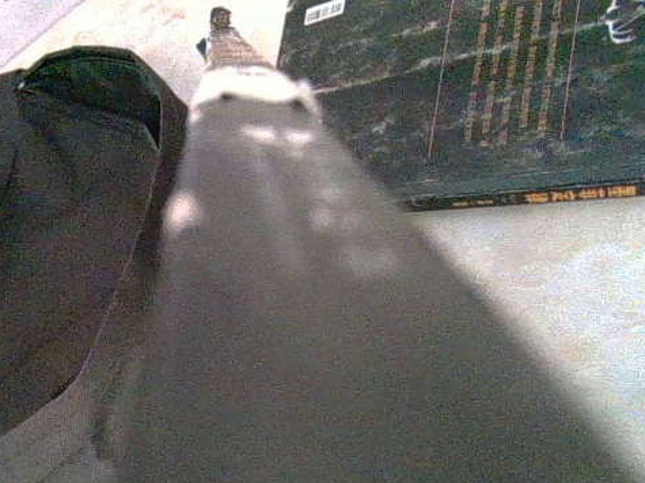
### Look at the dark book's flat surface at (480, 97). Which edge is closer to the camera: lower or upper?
lower

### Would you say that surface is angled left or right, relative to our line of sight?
left

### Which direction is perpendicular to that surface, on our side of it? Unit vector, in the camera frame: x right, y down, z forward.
x=-0.47, y=-0.37, z=-0.81

